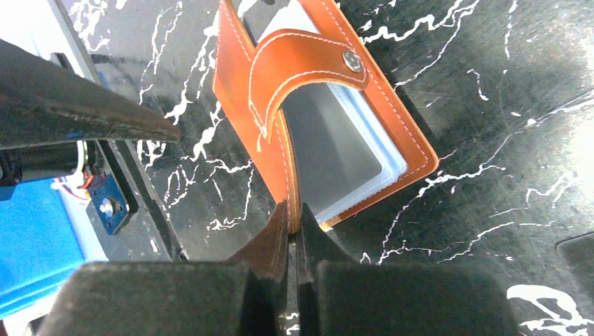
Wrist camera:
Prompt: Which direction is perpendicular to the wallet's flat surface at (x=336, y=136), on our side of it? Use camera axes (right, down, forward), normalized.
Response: (-0.57, 0.18, -0.80)

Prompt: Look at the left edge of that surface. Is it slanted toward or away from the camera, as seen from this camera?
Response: Away from the camera

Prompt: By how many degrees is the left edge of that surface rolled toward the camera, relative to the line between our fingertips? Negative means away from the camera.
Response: -36

